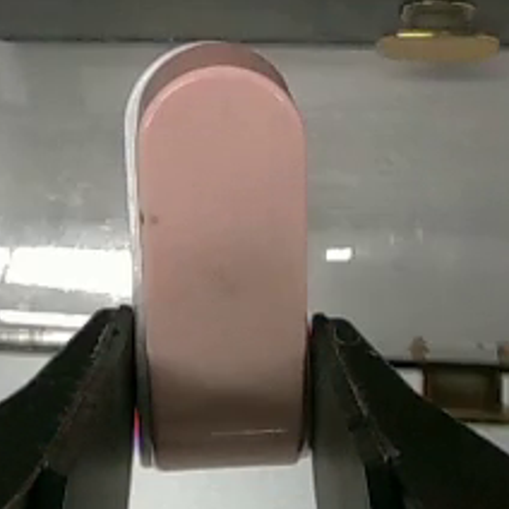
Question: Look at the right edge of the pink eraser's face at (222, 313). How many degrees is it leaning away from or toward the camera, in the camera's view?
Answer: Away by 3°

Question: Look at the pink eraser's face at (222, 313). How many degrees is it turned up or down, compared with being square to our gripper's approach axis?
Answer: Up by 35°

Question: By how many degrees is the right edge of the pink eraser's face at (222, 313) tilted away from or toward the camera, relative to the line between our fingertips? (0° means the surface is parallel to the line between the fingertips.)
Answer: Away by 4°

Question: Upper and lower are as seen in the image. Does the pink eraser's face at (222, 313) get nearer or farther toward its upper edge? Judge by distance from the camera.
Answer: Nearer

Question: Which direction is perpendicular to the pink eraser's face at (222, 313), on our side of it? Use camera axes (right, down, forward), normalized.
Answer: x=0.09, y=0.29, z=-0.95

